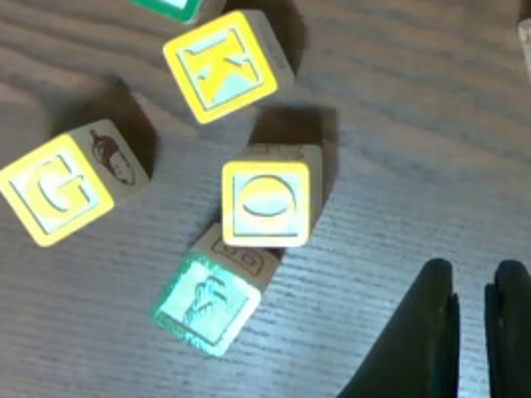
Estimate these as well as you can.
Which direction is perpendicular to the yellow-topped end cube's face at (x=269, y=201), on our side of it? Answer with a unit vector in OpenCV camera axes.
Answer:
(-0.22, 0.26, -0.94)
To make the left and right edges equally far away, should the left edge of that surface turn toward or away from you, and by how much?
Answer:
turn it 13° toward me
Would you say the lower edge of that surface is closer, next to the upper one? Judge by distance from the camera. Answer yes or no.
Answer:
no
